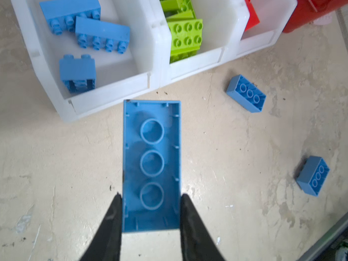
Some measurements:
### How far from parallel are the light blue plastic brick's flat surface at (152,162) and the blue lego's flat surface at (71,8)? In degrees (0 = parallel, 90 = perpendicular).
11 degrees

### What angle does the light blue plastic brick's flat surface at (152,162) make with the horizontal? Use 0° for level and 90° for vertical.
12 degrees

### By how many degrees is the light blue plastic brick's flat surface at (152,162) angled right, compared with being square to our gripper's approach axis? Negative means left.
7

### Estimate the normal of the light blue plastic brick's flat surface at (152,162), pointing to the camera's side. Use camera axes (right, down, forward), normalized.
x=0.25, y=0.05, z=-0.97

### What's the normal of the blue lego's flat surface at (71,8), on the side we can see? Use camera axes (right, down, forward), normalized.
x=0.44, y=0.04, z=-0.90

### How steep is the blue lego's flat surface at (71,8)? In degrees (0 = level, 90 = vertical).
2 degrees

